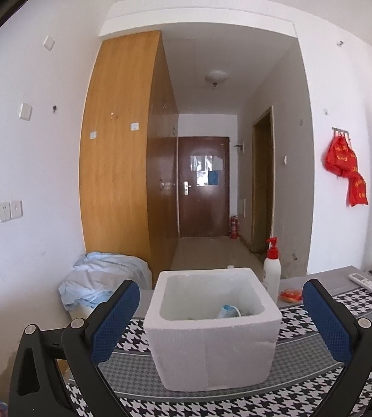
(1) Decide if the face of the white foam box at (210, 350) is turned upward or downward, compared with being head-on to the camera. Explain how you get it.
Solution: Normal (right, down, forward): [-0.03, 0.11, -0.99]
Result: down
